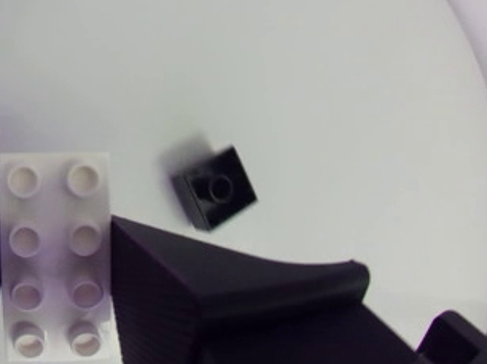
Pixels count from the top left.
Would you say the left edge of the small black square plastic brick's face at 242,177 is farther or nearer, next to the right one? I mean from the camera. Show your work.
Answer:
Normal (right, down, forward): x=0.40, y=-0.01, z=-0.91
Result: nearer
